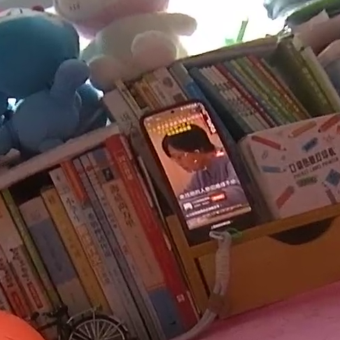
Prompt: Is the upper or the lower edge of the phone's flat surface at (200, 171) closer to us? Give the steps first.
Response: Normal (right, down, forward): x=-0.02, y=-0.38, z=-0.92
Result: the lower edge

